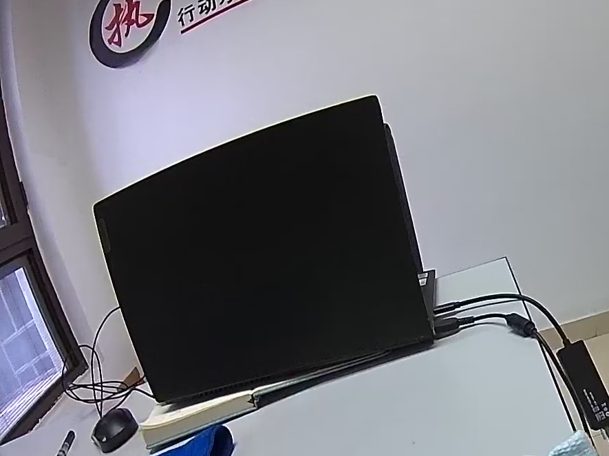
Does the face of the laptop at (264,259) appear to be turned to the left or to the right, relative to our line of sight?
To the left.
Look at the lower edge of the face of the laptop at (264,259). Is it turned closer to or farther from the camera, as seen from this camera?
Farther from the camera.
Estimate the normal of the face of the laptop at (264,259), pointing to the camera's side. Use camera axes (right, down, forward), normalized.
(-0.26, 0.15, -0.95)
